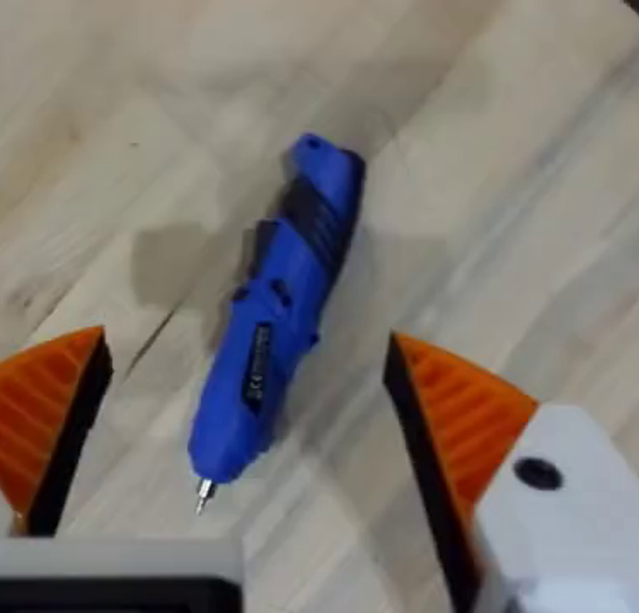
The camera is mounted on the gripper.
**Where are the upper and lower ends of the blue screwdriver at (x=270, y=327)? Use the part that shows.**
(x=342, y=145) and (x=196, y=512)

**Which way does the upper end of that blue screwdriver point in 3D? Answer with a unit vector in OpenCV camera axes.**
(0.36, -0.93, 0.08)

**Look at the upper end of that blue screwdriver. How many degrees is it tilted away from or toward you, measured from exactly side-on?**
Away from me by 1°.

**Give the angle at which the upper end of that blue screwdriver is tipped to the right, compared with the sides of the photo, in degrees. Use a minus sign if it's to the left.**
22

